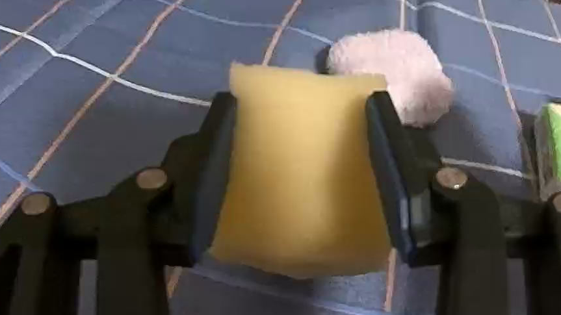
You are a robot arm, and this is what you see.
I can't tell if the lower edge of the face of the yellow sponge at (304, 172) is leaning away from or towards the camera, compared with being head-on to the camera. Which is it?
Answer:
towards
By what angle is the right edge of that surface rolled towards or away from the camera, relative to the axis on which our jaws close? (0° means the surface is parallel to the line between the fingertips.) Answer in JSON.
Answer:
{"direction": "away", "degrees": 5}
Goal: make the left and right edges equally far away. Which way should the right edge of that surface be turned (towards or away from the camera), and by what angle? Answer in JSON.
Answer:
{"turn": "towards", "degrees": 6}
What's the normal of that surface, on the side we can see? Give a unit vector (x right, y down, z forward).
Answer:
[0.06, -0.26, -0.96]
